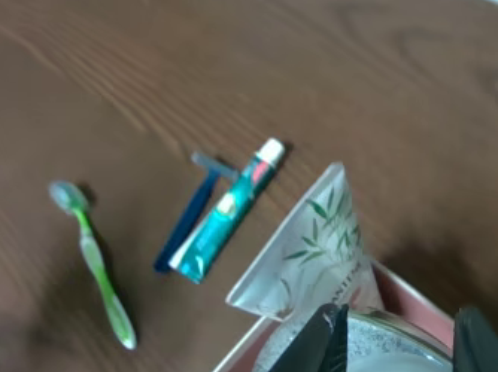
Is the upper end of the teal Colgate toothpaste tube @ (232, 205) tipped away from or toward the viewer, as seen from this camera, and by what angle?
away from the viewer by 5°
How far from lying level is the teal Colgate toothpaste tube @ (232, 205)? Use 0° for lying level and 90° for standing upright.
3°
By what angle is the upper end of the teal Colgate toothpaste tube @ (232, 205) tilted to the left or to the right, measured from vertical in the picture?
to the right by 37°
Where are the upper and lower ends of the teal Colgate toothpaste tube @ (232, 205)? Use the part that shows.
(279, 142) and (181, 273)
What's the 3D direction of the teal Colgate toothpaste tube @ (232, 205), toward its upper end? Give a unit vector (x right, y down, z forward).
(0.58, -0.81, 0.13)
